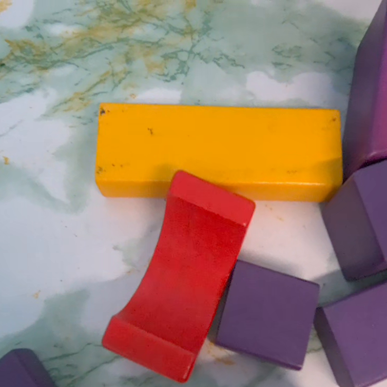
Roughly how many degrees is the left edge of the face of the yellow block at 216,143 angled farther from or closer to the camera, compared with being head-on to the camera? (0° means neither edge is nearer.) Closer by 5°.
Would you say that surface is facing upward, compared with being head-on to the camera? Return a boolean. True
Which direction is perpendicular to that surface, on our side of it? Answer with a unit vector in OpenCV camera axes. [0.01, -0.38, -0.92]
